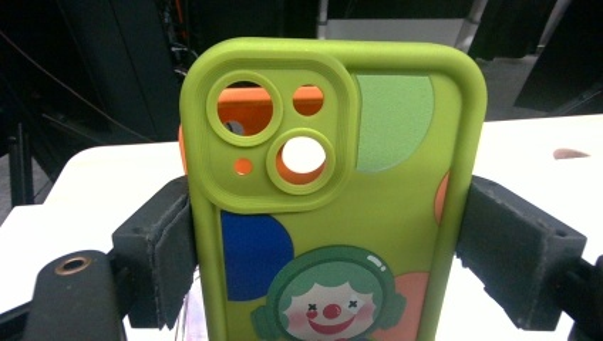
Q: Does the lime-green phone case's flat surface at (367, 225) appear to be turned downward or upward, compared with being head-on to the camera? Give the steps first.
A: Normal (right, down, forward): x=0.10, y=0.30, z=-0.95
Result: Downward
